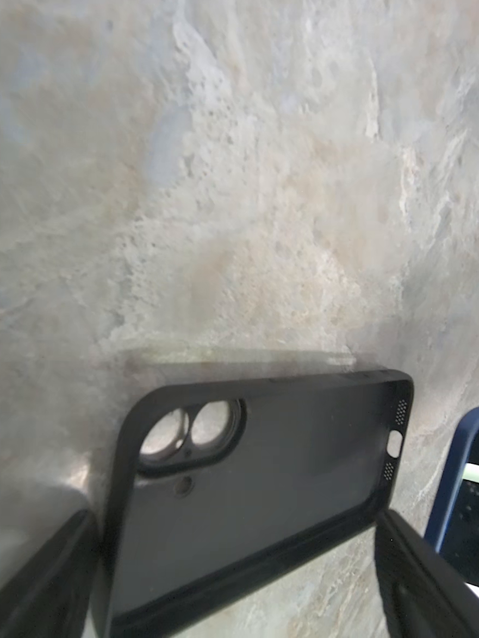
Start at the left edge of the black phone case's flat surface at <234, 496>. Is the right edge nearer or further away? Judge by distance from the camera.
further away

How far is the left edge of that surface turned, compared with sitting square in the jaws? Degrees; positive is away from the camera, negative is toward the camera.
-35

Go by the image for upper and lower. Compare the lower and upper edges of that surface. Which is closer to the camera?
the upper edge

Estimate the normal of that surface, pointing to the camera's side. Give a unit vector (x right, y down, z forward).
(0.60, 0.21, -0.77)

